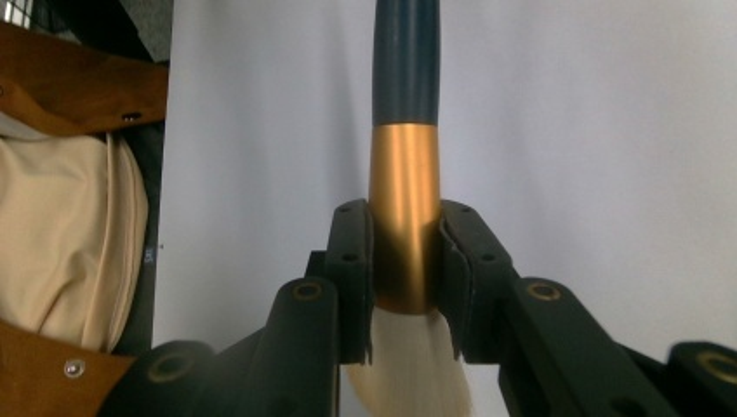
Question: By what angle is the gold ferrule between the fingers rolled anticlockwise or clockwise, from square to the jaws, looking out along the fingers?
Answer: anticlockwise by 1 deg

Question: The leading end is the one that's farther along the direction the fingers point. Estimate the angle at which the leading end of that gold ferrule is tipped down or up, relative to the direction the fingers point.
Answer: up by 73 deg

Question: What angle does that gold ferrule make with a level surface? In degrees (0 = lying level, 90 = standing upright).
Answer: 15 deg

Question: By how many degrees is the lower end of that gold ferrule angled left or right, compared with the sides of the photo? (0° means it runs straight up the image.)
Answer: right by 1 deg

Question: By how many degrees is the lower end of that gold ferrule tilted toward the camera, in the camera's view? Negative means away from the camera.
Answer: -3

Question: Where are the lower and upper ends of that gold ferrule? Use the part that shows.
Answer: x=406, y=313 and x=404, y=124

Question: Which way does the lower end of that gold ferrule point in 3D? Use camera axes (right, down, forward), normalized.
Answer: x=0.01, y=1.00, z=0.02

